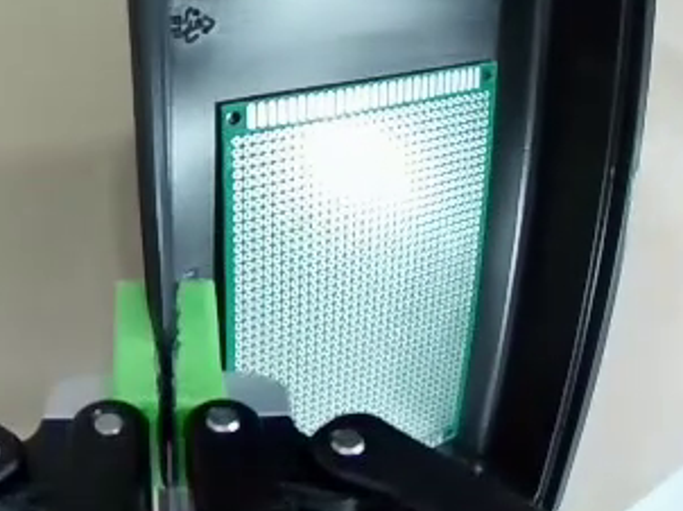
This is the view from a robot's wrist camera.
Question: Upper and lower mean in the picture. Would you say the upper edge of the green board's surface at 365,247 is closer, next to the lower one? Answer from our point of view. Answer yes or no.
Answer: Yes.

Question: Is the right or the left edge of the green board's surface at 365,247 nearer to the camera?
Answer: Left.

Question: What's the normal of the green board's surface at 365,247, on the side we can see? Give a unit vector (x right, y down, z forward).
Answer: (0.54, 0.38, -0.75)

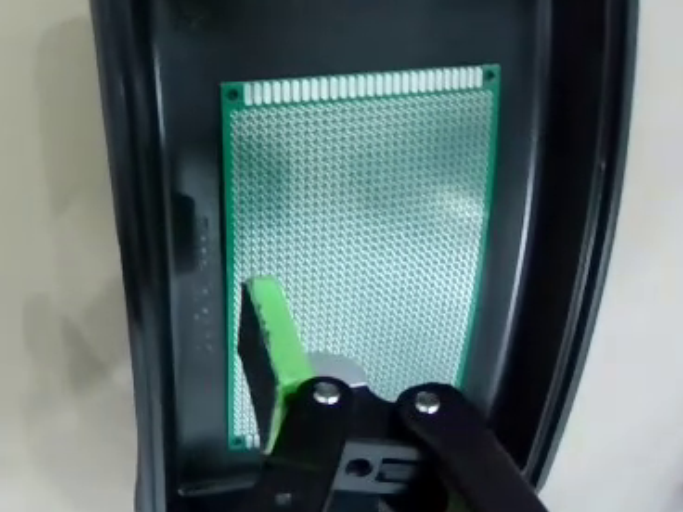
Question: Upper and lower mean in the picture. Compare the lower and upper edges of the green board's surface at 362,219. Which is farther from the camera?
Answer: Lower.

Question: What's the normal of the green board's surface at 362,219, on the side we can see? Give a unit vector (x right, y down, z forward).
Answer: (0.32, 0.45, -0.83)

